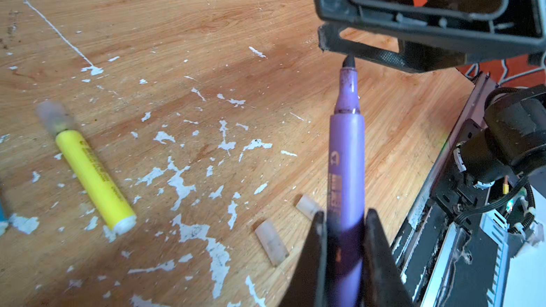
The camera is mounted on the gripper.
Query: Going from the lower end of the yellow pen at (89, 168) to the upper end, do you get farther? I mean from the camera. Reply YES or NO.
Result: YES
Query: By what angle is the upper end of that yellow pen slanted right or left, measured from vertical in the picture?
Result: left by 31°
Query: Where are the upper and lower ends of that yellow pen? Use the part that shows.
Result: (48, 100) and (127, 231)
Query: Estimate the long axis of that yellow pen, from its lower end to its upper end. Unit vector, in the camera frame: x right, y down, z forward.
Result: (-0.65, -0.72, 0.25)
